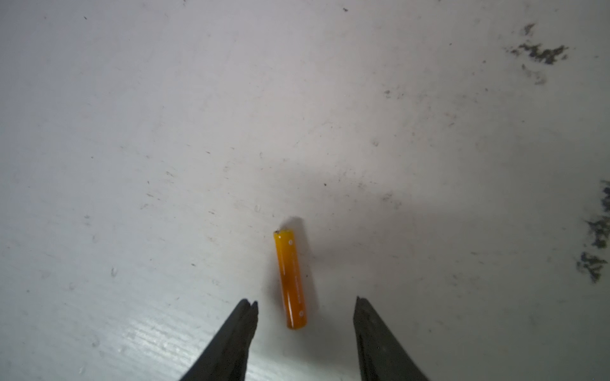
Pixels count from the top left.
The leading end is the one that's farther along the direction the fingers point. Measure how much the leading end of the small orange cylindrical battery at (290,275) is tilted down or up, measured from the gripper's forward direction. up by 55 deg
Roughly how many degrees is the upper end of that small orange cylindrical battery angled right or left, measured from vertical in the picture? left by 8 deg
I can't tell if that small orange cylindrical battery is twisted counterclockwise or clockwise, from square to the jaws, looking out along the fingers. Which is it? counterclockwise
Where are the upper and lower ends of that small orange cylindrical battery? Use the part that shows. (283,229) and (297,329)
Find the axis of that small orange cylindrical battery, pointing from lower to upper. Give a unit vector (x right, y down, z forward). x=-0.16, y=-0.98, z=0.13
